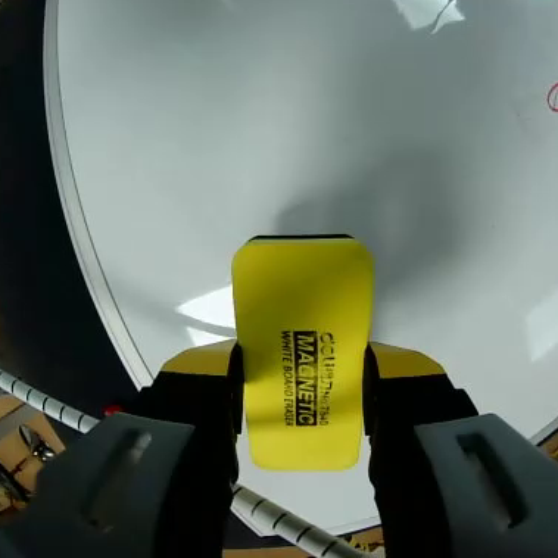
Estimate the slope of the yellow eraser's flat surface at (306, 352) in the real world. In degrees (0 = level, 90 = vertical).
1°

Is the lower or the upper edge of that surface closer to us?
the upper edge

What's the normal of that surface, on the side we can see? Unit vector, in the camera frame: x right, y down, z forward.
[-0.08, 0.21, -0.97]

